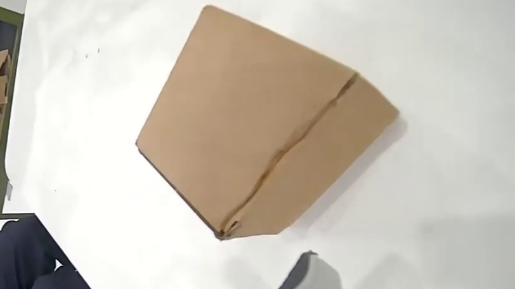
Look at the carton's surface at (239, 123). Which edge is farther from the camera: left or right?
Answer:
left
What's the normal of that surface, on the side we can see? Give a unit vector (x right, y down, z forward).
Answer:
x=-0.44, y=-0.10, z=-0.90
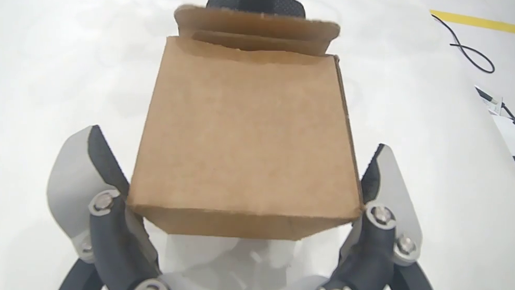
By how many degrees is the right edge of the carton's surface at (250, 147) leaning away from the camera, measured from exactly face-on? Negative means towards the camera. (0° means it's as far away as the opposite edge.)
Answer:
8
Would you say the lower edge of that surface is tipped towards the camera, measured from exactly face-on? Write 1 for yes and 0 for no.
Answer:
1
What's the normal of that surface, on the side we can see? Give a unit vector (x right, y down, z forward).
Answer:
x=0.14, y=-0.49, z=-0.86
